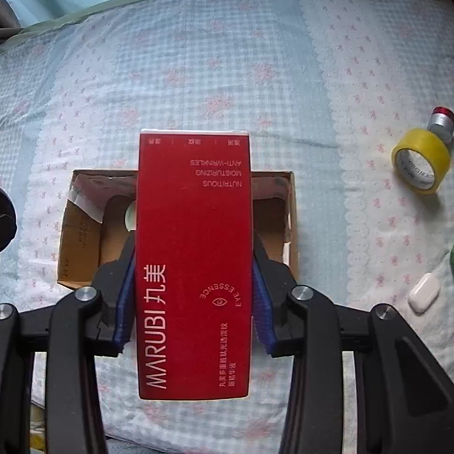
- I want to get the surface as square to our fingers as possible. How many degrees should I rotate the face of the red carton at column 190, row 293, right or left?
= turn it left by 2 degrees
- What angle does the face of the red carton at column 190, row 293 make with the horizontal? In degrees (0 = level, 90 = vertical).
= 17 degrees
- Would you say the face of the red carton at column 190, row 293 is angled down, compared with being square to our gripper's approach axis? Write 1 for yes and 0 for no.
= 0
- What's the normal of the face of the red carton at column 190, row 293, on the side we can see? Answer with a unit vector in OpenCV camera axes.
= [0.16, -0.05, -0.99]
